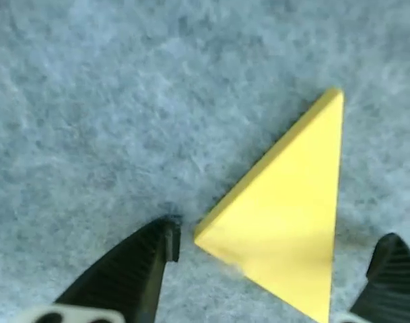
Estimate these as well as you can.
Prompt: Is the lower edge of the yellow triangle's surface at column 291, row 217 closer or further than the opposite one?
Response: Further.

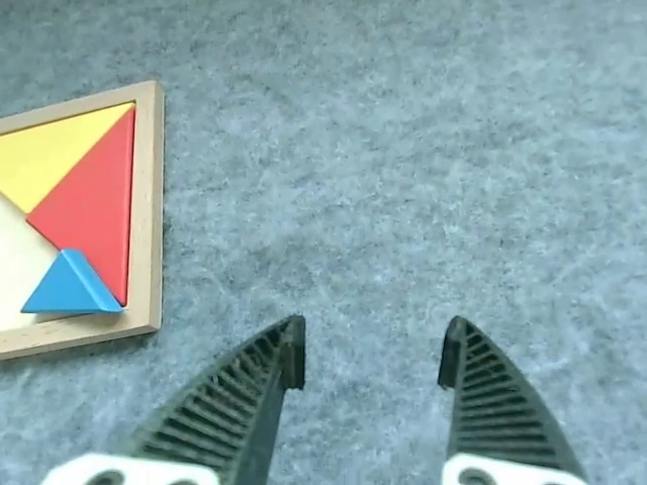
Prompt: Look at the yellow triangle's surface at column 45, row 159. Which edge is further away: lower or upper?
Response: Upper.

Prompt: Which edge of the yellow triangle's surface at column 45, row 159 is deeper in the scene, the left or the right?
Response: Left.

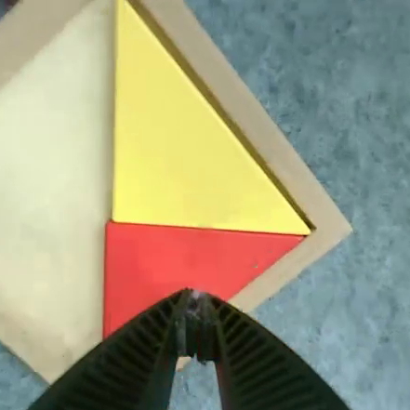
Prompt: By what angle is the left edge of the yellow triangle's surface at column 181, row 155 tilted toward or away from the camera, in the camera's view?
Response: Toward by 1°.

